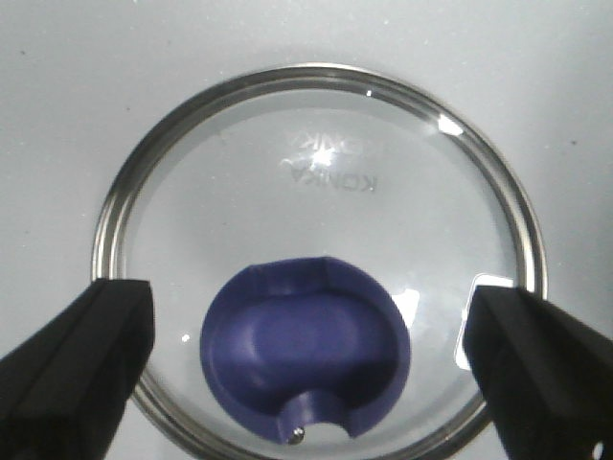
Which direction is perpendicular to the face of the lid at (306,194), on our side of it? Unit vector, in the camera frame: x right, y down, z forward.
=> (-0.07, 0.21, -0.97)
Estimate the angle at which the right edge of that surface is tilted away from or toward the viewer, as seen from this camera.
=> 4° toward.
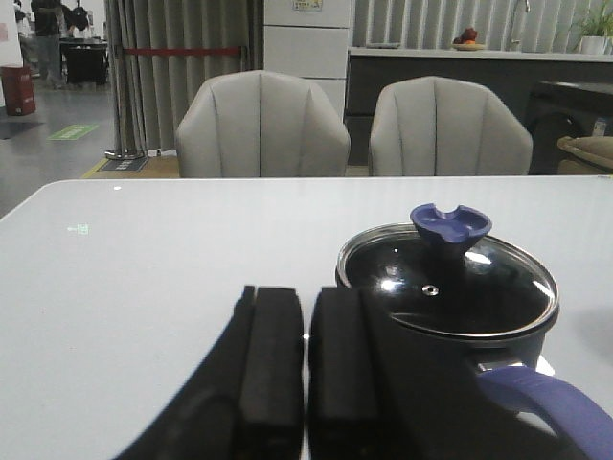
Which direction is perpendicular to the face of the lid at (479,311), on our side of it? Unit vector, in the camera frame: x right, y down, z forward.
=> (0.01, -0.88, -0.47)
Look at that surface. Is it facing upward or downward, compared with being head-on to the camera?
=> Up.
